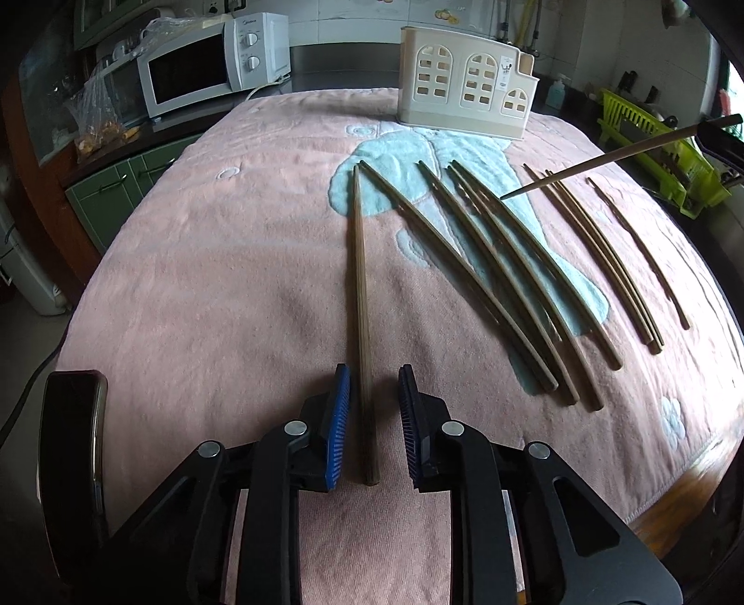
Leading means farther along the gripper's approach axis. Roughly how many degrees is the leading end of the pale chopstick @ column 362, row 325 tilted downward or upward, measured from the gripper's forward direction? 39° up.
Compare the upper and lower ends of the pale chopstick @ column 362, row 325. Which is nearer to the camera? Lower.
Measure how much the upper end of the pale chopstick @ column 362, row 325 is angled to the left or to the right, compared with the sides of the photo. 3° left.
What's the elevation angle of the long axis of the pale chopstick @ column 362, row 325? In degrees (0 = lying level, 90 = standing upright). 1°.
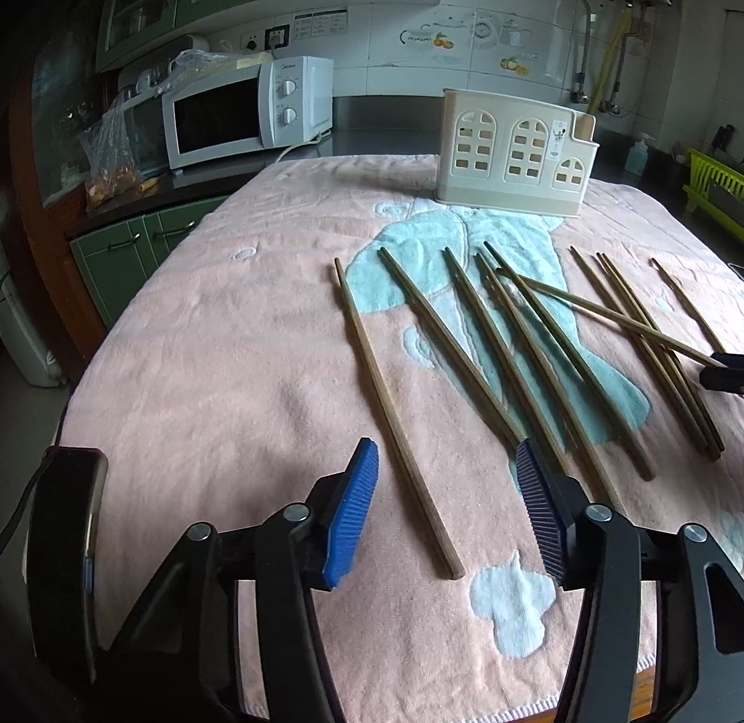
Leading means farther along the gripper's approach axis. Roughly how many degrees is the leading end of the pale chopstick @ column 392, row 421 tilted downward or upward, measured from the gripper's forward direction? 34° up.
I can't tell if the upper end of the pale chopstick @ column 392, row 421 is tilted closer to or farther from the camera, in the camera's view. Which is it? Farther.
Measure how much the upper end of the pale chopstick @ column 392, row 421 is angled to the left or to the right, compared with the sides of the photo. 21° left.
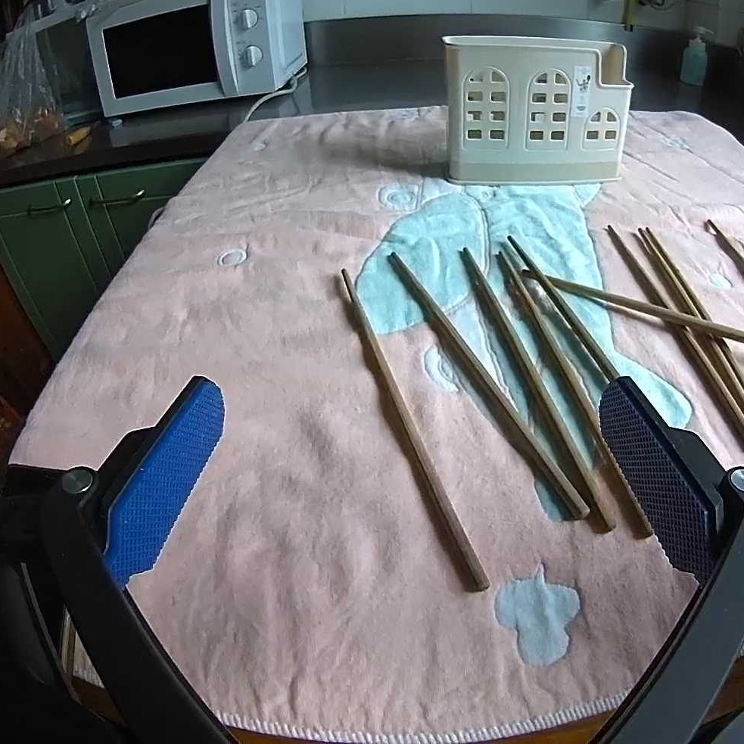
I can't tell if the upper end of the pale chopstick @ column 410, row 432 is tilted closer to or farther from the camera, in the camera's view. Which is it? Farther.
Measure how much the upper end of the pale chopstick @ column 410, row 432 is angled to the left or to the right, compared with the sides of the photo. 24° left.
